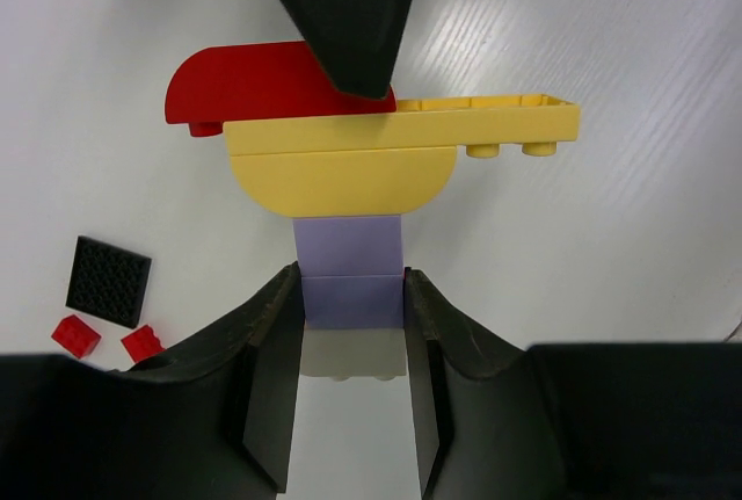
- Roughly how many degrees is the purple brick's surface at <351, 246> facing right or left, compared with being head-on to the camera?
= 5 degrees left
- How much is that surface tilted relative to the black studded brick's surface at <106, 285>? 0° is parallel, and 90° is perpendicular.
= 16 degrees
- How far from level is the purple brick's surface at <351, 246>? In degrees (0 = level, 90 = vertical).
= 16 degrees
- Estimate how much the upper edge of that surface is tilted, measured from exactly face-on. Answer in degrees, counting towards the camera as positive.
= 26
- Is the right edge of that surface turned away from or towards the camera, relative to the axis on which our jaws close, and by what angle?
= 2 degrees towards
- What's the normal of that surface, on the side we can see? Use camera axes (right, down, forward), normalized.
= (-0.05, 0.44, -0.90)
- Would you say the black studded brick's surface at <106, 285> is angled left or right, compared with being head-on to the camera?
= Left
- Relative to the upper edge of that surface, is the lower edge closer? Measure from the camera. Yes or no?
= No
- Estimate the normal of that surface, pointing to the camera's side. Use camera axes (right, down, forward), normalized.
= (-0.12, 0.18, -0.98)
